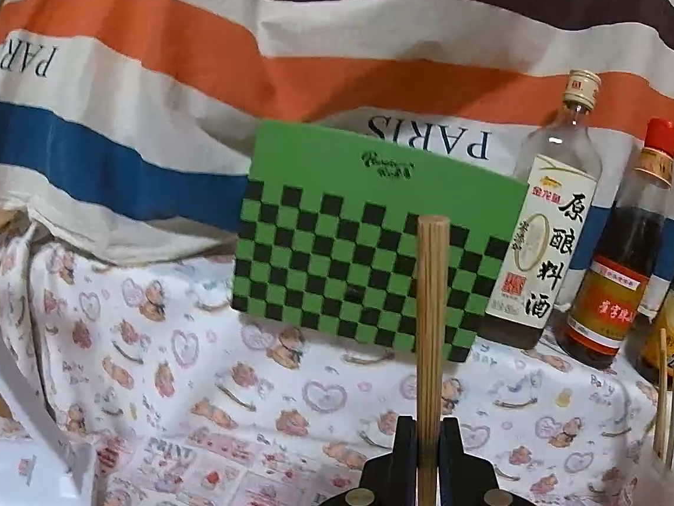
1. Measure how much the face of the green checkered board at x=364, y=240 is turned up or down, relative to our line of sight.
down by 11 degrees
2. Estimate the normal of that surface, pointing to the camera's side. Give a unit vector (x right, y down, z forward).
(-0.17, 0.23, -0.96)
